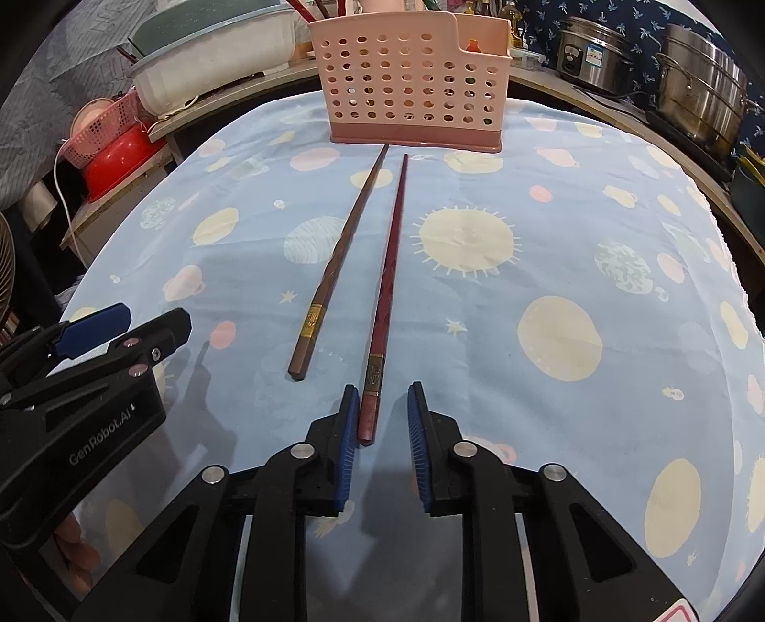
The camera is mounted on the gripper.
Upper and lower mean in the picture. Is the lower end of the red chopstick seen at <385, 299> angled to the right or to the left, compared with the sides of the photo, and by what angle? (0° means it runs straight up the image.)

left by 8°

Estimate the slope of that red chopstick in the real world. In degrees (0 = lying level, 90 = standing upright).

1°

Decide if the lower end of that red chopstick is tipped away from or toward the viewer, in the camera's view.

toward

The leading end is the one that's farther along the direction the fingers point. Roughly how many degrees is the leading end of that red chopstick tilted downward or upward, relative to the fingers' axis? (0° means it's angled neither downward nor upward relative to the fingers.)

up by 42°

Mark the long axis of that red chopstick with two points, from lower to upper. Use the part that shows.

<364, 445> and <406, 154>

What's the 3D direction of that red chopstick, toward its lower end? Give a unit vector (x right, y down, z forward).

(-0.12, 0.81, -0.57)

